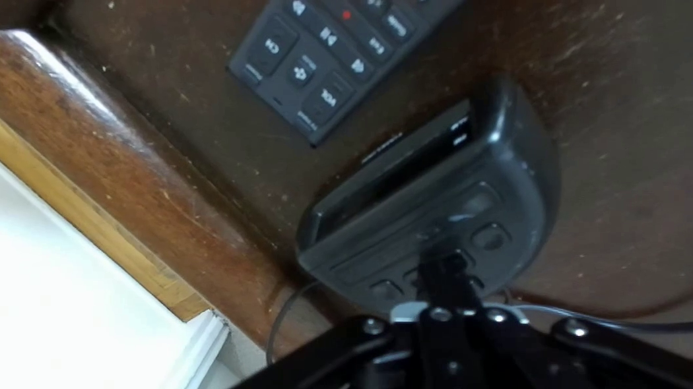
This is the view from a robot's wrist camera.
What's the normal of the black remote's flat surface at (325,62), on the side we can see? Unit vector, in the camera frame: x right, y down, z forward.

x=-0.29, y=0.56, z=-0.77

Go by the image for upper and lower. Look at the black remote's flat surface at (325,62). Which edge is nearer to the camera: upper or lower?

Upper

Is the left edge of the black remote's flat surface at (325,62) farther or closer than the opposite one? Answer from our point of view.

Farther

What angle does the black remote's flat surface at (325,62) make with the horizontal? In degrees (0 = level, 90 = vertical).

5 deg

